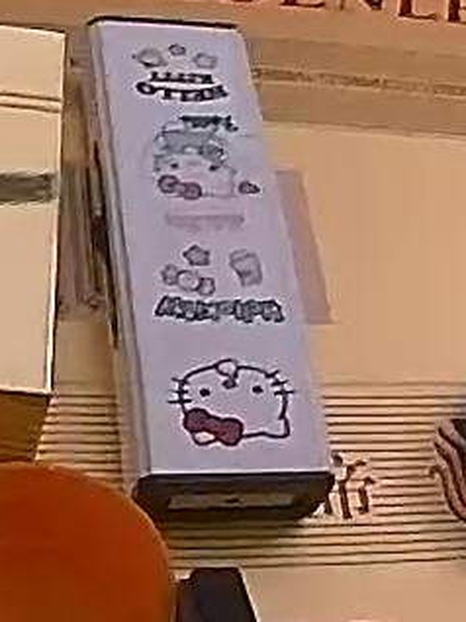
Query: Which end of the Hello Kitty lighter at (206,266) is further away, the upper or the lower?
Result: the upper end
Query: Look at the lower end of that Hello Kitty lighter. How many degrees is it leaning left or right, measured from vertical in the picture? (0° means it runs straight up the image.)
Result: 8 deg right
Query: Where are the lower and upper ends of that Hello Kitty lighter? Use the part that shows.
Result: (239,525) and (167,7)
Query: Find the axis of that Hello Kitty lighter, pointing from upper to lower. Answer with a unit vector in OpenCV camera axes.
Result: (0.12, 0.84, -0.54)
